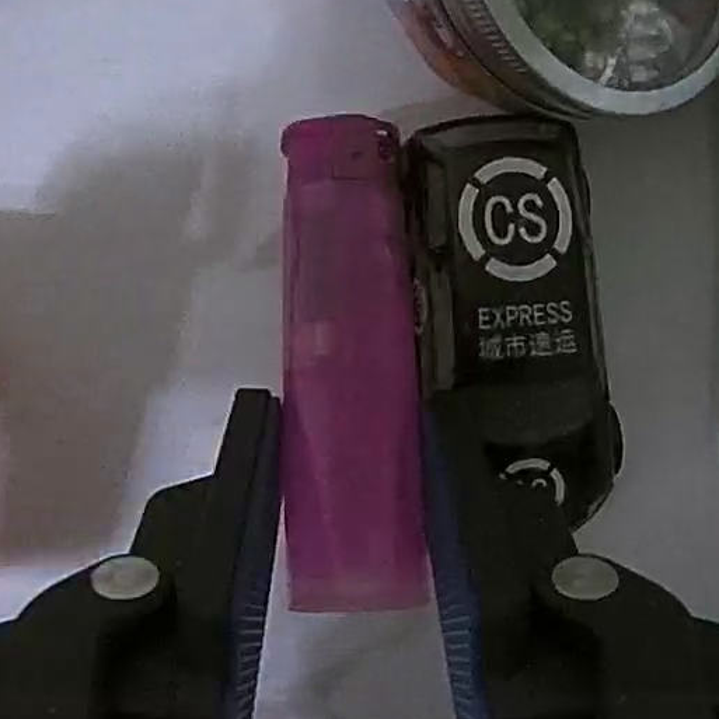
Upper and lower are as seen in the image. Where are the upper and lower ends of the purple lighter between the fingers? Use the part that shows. [341, 115] and [357, 611]
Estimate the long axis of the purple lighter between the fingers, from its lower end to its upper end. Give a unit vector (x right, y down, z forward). [-0.03, -0.94, 0.33]
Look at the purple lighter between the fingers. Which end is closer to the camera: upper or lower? Lower.
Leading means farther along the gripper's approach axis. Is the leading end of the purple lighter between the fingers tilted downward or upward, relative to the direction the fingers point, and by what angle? 45° up.
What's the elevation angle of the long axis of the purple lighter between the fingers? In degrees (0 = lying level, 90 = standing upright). 15°.
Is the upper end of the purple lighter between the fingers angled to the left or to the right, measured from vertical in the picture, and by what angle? 2° left.
